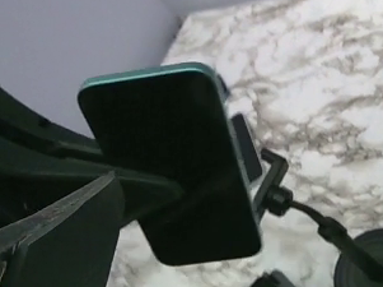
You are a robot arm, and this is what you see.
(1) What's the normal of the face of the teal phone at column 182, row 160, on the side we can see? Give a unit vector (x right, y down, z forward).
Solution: (-0.11, 0.62, -0.78)
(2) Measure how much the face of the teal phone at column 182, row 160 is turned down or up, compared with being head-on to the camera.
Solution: down by 40°
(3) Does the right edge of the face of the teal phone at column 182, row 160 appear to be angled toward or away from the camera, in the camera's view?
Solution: toward
